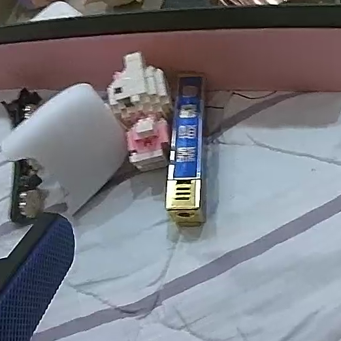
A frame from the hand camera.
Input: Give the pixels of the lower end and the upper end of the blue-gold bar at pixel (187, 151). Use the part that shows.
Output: (184, 226) and (191, 76)
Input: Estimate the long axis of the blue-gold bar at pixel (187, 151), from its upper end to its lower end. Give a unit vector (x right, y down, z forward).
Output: [-0.06, 0.90, -0.44]
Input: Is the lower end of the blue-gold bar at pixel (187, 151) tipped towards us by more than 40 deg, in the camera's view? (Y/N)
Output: N
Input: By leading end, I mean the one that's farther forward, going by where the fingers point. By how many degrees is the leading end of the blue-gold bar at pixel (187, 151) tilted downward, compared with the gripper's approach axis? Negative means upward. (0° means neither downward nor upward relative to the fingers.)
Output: -39
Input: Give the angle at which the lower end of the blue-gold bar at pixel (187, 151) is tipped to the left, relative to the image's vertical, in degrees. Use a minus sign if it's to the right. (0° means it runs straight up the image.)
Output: 3
